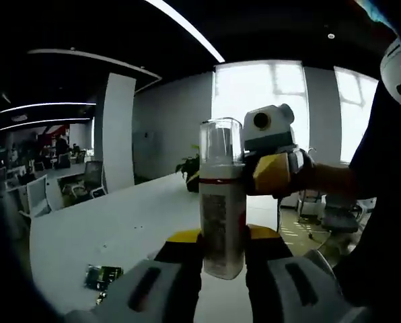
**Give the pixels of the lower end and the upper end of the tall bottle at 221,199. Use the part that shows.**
224,279 and 218,118

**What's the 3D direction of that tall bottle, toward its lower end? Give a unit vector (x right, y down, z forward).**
[0.03, 1.00, -0.05]

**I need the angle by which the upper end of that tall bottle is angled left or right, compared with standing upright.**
left by 4°

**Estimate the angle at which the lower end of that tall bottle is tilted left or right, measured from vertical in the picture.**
right by 2°

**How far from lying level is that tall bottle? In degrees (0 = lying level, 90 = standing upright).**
77°

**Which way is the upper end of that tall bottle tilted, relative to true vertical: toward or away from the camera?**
away from the camera

